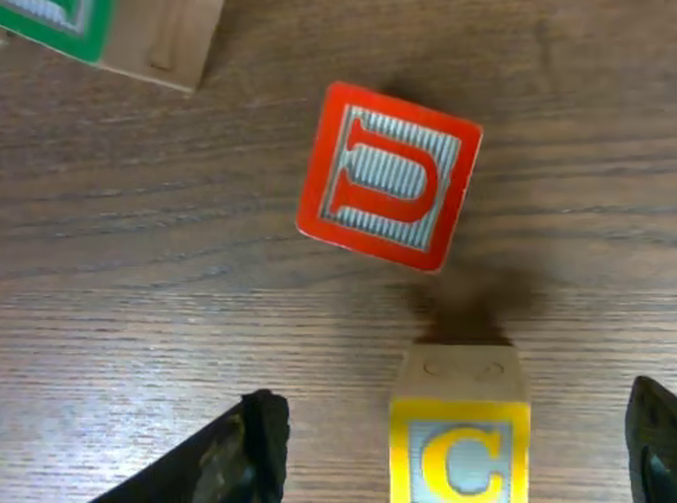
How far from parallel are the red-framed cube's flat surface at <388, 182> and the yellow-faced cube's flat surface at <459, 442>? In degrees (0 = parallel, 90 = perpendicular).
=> 1 deg
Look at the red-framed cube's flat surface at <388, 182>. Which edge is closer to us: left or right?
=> right
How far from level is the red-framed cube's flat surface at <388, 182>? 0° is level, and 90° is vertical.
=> 1 deg
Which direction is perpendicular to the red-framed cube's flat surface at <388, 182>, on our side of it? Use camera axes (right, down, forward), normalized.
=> [-0.28, 0.17, -0.95]
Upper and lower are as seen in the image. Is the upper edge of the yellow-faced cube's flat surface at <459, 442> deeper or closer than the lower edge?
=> closer
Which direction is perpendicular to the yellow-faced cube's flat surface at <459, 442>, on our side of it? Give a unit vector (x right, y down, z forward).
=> [-0.29, 0.17, -0.94]
